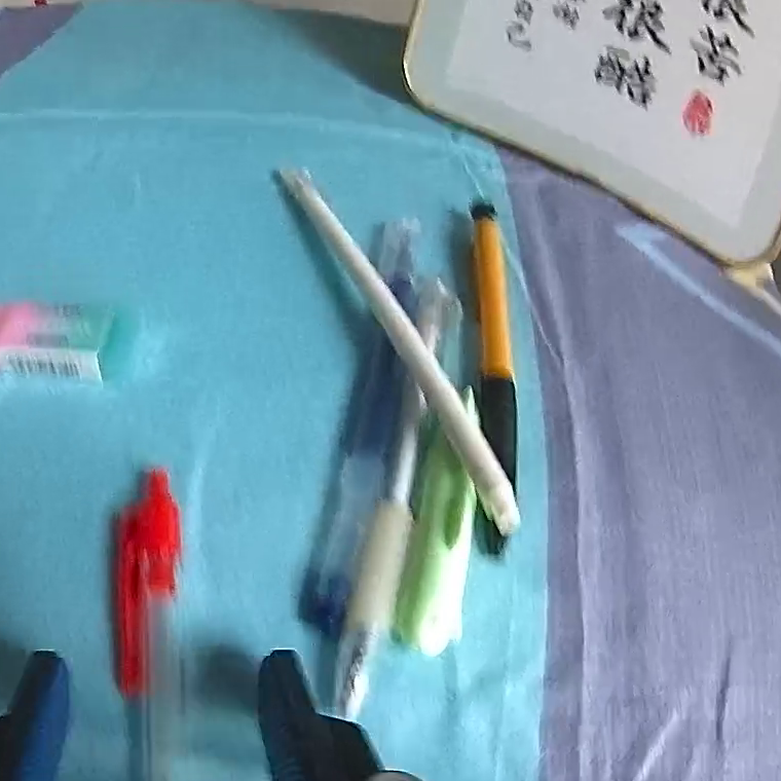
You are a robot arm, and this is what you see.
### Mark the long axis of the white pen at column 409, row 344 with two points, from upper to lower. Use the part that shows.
column 283, row 168 and column 516, row 532

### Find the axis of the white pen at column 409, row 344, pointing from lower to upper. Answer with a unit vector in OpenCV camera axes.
[-0.39, -0.70, 0.60]

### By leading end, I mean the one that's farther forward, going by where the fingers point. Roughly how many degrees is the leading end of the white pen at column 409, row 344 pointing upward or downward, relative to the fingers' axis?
Up by 40°

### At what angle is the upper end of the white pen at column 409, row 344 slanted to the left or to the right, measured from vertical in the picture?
Left by 33°

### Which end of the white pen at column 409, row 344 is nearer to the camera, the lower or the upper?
Lower

